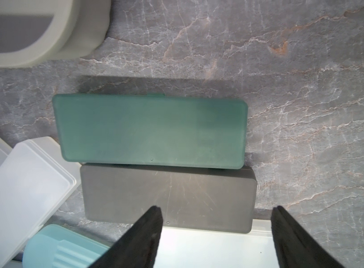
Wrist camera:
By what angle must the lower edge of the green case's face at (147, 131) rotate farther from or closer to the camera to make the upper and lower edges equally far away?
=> Turn it closer to the camera by 14 deg.
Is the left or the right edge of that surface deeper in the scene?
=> Left.
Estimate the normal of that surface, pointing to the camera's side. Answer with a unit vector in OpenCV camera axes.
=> (-0.21, 0.23, -0.95)
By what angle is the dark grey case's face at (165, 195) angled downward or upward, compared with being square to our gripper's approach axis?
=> Up by 14 deg.
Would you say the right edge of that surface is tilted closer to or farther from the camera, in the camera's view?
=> Closer.
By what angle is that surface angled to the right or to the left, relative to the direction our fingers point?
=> 0 deg.
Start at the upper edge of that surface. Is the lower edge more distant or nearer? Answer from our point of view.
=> More distant.
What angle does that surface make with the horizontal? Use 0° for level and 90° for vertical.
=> 0 deg.
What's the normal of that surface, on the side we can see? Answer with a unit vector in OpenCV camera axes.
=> (-0.22, 0.24, -0.95)
